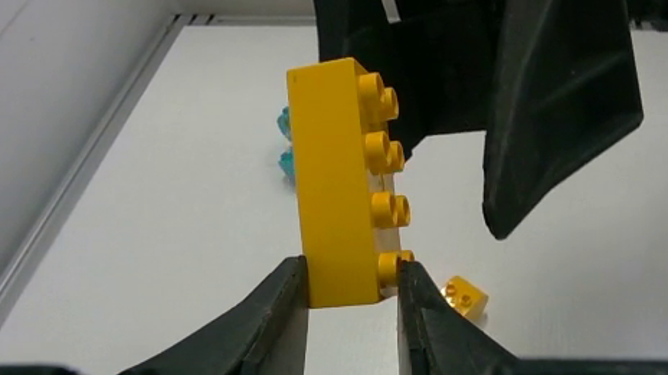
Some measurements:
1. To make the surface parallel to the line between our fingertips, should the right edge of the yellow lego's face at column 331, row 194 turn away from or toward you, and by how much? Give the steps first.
Normal (right, down, forward): [-0.24, -0.06, -0.97]
Line between the fingertips: [1.00, -0.01, -0.07]
Result: Turn it away from me by 9°.
